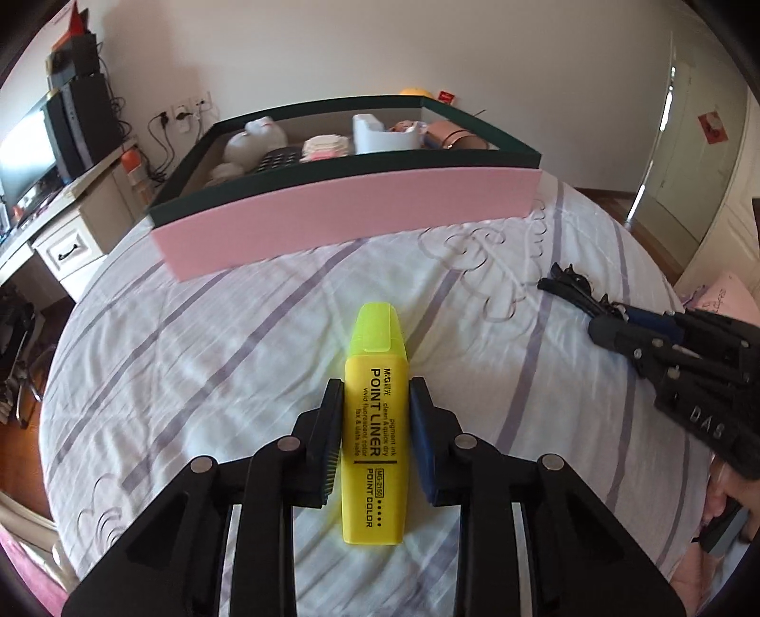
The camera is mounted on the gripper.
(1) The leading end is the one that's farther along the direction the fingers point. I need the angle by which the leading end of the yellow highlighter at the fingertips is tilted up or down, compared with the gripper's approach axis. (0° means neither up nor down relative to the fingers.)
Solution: Up by 45°
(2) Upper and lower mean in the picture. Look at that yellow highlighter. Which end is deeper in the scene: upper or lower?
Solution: Upper
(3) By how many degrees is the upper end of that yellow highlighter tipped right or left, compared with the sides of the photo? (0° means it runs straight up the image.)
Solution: 0°
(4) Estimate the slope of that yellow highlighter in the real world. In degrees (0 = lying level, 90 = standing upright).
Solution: 9°
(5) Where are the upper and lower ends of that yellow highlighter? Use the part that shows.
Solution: (x=376, y=302) and (x=374, y=546)
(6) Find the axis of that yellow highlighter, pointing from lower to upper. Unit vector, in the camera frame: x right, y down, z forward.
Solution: x=0.00, y=-0.86, z=0.51
